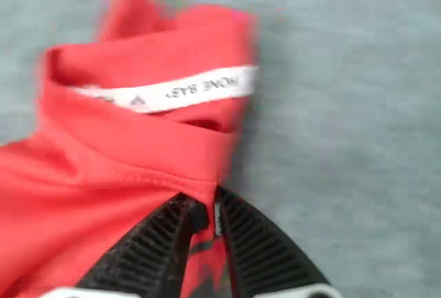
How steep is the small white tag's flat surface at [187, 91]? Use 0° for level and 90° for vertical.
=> 2 deg
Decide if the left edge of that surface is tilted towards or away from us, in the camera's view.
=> away
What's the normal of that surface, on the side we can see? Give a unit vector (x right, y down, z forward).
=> [-0.09, 0.19, -0.98]
